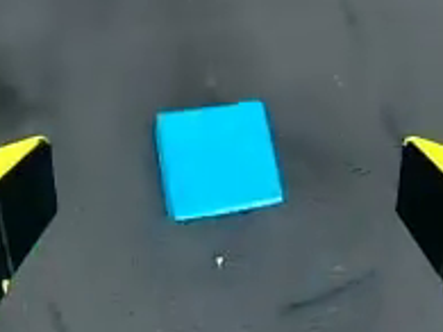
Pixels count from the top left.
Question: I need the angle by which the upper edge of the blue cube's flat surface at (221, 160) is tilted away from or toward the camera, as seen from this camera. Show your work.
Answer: Normal (right, down, forward): (0.11, -0.08, -0.99)
Result: 5 deg away from the camera.

